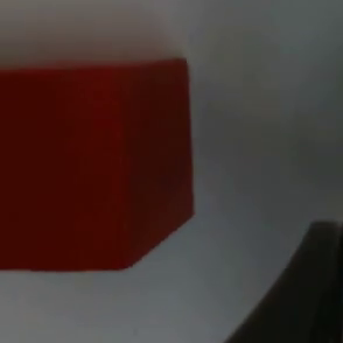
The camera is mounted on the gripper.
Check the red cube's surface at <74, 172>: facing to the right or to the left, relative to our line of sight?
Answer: left
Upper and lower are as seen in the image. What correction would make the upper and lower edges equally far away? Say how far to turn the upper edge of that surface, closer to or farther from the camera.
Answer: turn it farther from the camera by 9 deg
